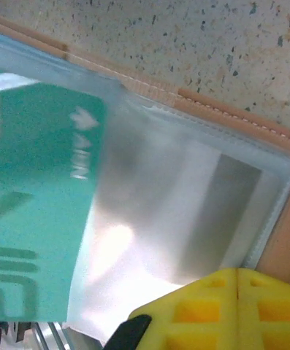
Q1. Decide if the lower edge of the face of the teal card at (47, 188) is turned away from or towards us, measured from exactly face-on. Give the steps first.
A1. Normal (right, down, forward): [0.08, 0.34, -0.94]
Result: Away from us

